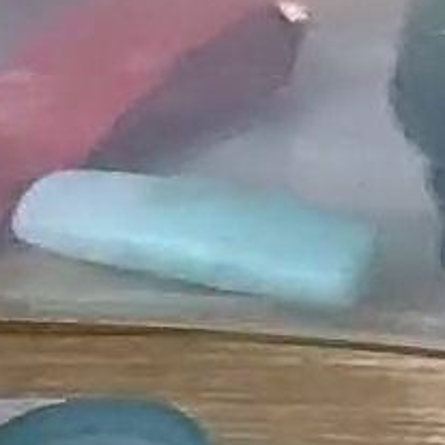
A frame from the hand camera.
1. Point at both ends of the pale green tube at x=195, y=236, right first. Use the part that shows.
x=375, y=272 and x=14, y=206
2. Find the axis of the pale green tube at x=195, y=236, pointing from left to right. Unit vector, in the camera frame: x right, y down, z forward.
(0.96, 0.19, -0.21)
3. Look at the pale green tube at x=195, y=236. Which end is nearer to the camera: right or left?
the right end
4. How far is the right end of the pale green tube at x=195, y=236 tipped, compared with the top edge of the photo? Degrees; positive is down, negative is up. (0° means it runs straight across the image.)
10
